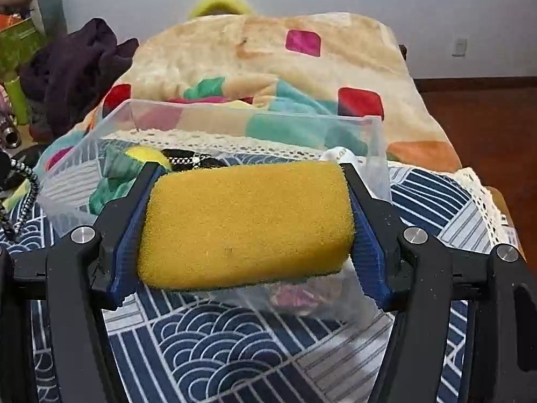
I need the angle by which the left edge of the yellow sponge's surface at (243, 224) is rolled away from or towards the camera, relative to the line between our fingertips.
6 degrees away
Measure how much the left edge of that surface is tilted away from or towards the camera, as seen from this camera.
6 degrees away
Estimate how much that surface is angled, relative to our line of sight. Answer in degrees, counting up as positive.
18
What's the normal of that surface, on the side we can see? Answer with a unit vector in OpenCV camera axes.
[-0.04, -0.38, -0.93]
